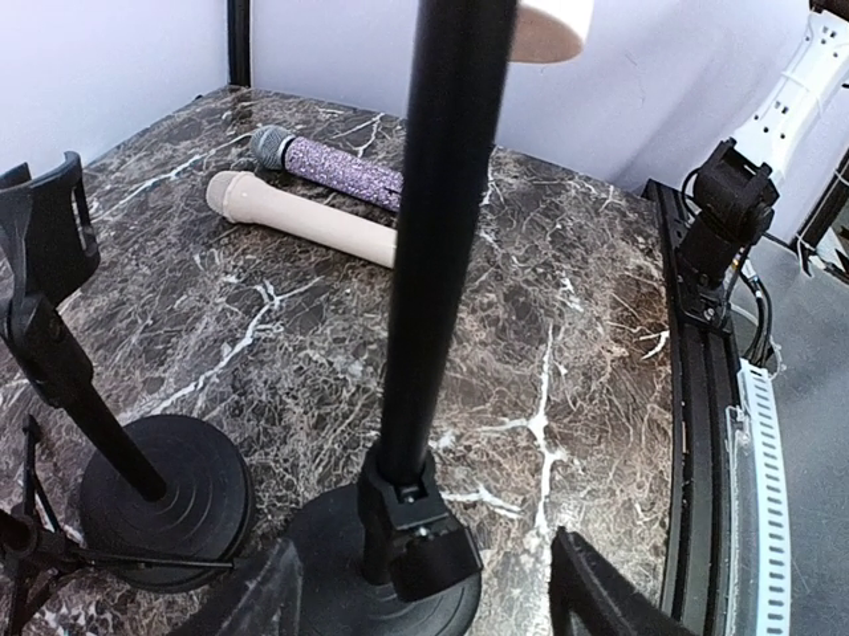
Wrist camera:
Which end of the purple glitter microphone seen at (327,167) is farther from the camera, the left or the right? Left.
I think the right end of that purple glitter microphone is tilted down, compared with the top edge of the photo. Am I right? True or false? True.
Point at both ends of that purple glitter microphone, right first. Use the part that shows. (403,195) and (250,141)
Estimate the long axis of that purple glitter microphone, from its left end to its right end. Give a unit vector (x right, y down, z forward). (0.90, 0.41, -0.13)
